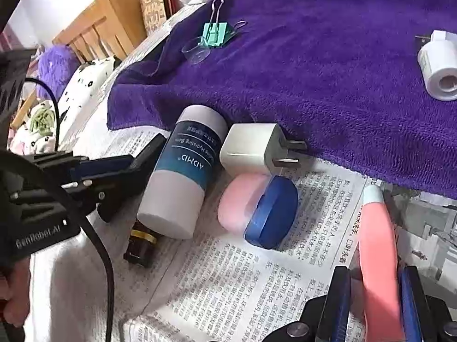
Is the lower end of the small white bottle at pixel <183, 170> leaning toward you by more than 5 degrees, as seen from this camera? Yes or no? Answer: Yes
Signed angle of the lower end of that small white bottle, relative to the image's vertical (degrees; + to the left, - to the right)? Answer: 20
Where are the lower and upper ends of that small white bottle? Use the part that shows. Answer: <163, 235> and <209, 108>
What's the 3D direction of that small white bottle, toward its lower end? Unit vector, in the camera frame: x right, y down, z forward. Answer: (-0.27, 0.86, -0.43)
